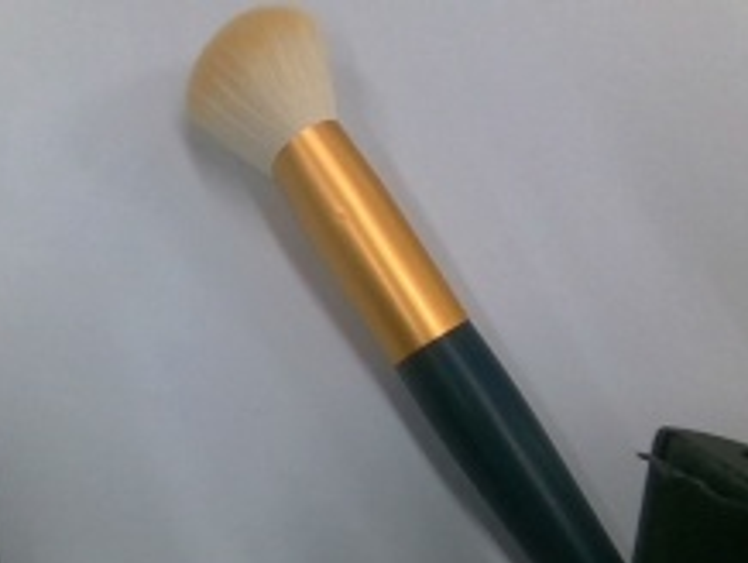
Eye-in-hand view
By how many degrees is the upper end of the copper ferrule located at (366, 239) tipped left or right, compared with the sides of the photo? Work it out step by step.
Ends: upper (298, 133); lower (432, 342)
Result: left by 33°
